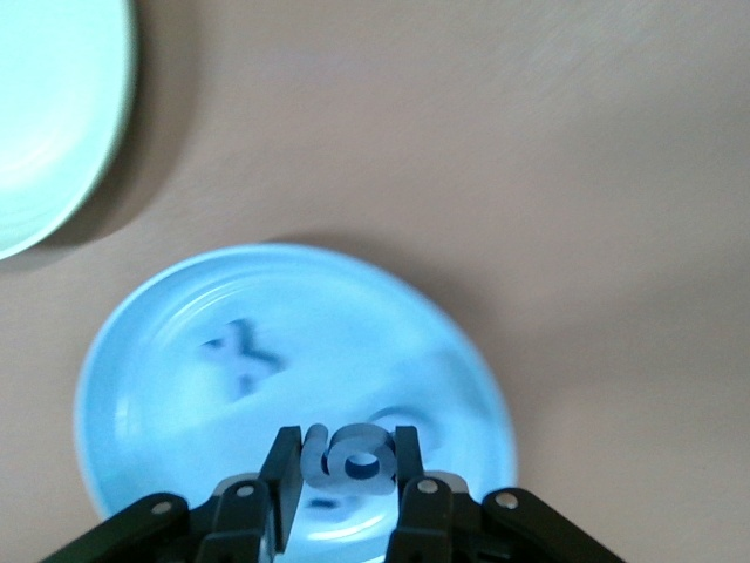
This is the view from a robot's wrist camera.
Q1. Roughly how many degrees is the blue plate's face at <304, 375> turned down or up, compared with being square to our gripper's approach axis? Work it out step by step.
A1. Normal (right, down, forward): (-0.12, 0.21, -0.97)
Fingers: (0.00, -0.11, 0.99)
Result: Down by 6 degrees.

